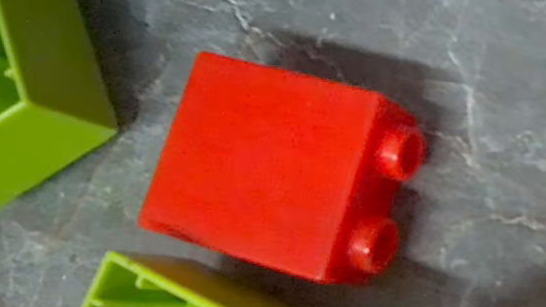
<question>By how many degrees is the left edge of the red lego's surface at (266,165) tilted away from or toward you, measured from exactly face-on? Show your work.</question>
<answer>Normal (right, down, forward): x=-0.58, y=-0.20, z=-0.79
Result: 36 degrees away.</answer>
